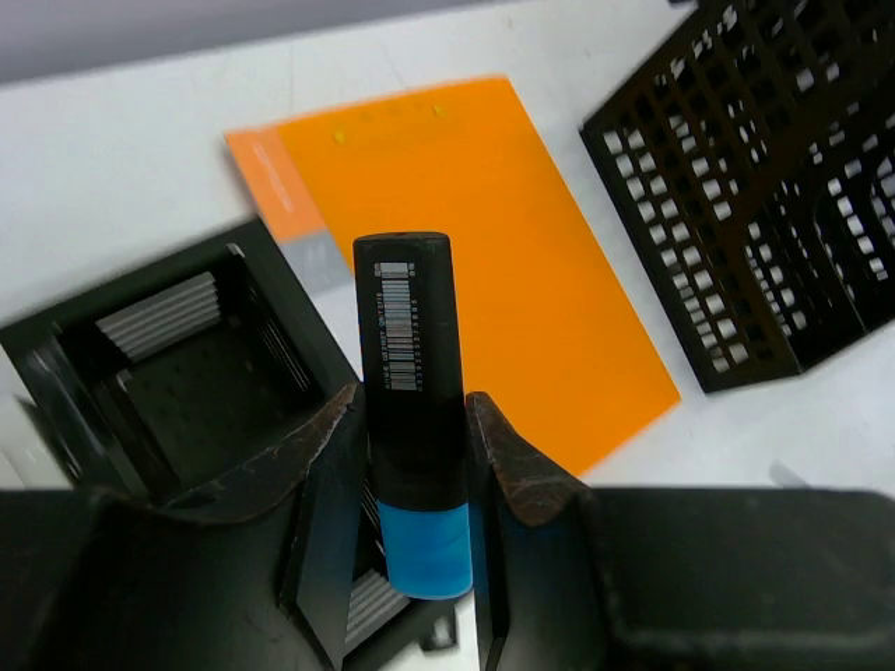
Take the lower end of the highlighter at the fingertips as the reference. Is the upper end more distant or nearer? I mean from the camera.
nearer
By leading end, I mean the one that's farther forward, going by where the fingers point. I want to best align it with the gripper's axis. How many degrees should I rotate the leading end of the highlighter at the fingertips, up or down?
turn it 55 degrees down
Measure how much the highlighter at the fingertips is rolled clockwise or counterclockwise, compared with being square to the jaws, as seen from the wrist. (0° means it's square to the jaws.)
5 degrees counterclockwise
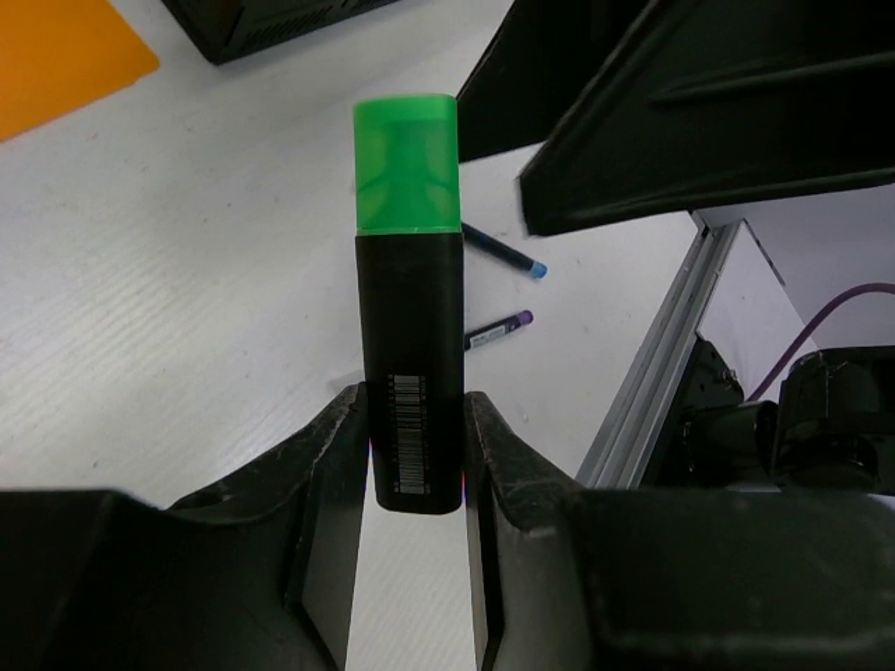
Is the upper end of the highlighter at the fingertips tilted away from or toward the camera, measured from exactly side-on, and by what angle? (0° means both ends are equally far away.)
7 degrees toward the camera
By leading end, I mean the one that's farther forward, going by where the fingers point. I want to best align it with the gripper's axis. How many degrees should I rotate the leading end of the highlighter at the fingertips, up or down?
turn it 49 degrees down
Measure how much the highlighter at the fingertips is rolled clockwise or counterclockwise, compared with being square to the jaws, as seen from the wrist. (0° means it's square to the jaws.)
1 degree counterclockwise
